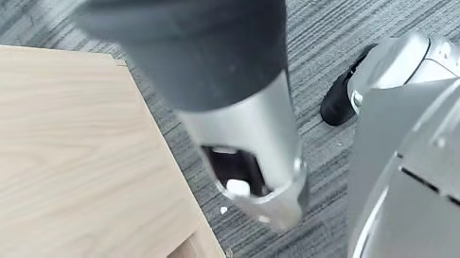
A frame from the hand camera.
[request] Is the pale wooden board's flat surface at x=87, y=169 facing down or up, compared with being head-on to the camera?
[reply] Up
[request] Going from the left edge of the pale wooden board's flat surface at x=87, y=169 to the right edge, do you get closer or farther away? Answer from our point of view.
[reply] Farther away
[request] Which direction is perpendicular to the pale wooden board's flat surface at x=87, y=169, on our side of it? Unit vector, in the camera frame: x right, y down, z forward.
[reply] [0.76, -0.50, -0.41]
